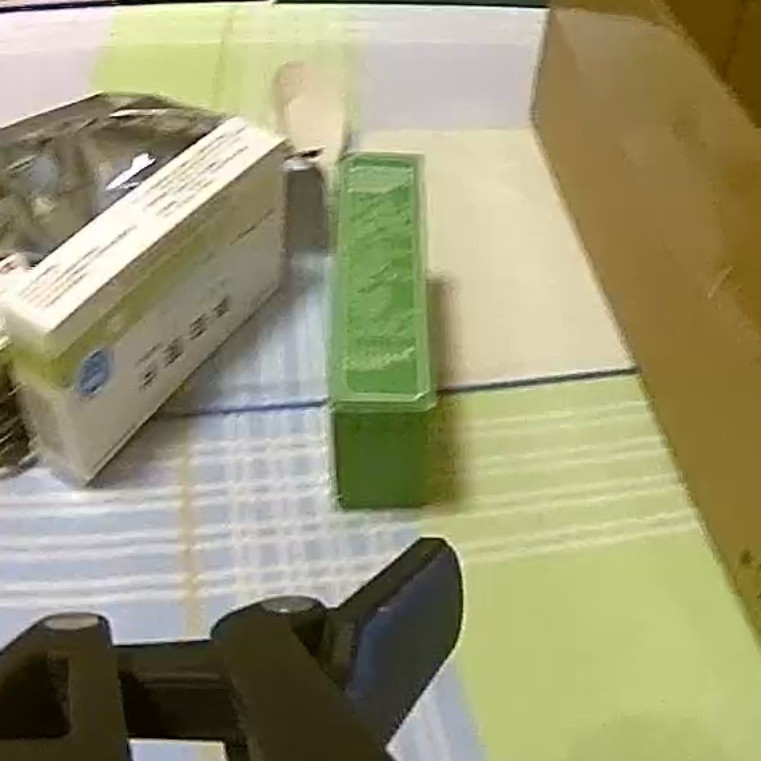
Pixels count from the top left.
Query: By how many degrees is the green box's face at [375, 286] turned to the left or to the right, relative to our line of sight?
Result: to the right by 5 degrees
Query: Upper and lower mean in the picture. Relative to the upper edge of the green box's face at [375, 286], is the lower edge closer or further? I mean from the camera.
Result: closer
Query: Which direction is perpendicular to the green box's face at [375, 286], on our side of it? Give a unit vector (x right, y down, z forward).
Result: [0.06, -0.63, -0.78]
